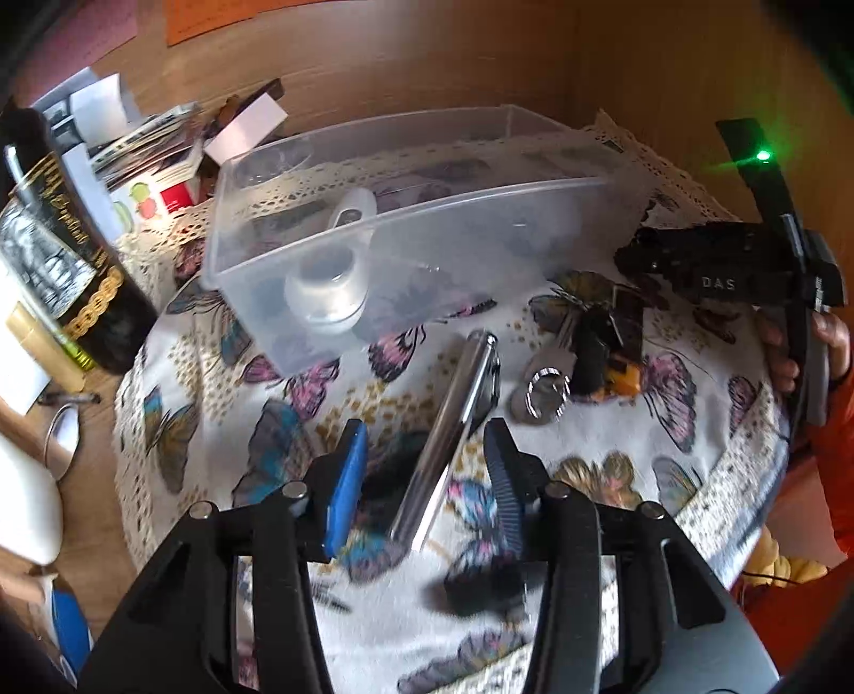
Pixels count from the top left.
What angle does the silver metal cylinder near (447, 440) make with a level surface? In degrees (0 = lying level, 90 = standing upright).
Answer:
0°
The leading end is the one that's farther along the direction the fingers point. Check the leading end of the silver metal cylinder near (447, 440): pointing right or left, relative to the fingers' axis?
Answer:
right
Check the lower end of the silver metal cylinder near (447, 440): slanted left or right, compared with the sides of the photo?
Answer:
left
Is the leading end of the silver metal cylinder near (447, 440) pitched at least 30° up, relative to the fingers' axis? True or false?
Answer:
true
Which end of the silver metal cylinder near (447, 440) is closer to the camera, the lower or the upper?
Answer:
lower
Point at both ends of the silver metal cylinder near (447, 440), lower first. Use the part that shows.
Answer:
(400, 545) and (491, 332)
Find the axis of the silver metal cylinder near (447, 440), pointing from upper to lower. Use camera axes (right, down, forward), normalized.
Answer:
[-0.39, 0.75, -0.53]
